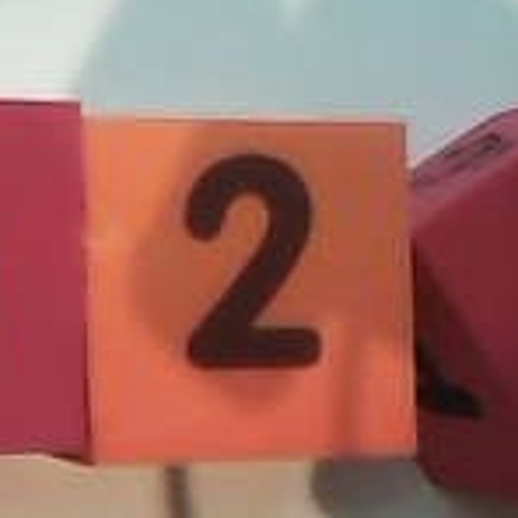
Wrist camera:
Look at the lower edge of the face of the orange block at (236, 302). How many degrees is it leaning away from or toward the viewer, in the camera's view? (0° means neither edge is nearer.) 2° toward.
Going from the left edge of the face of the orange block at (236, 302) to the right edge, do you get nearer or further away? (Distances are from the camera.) Further away.
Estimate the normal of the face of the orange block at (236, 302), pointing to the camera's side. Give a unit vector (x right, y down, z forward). x=0.35, y=-0.05, z=-0.94
